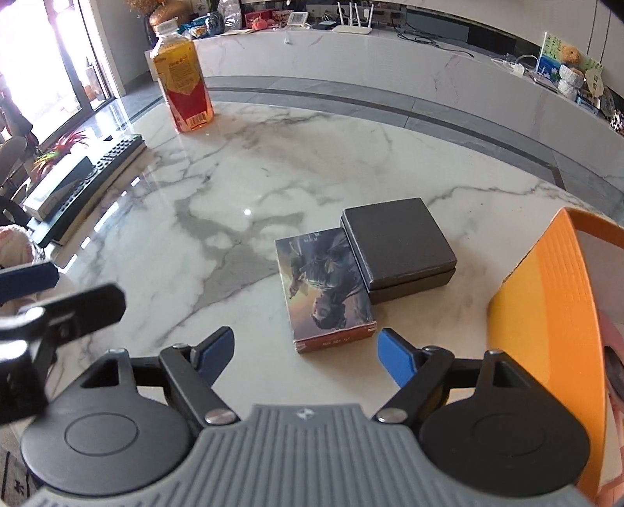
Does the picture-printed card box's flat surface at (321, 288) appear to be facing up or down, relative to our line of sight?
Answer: up
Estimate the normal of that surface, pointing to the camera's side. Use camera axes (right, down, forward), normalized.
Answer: (-0.05, -0.58, -0.81)
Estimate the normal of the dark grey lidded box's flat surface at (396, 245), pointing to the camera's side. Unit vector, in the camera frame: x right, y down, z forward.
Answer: (-0.05, -0.60, -0.80)
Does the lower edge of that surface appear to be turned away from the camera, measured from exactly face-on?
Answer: no
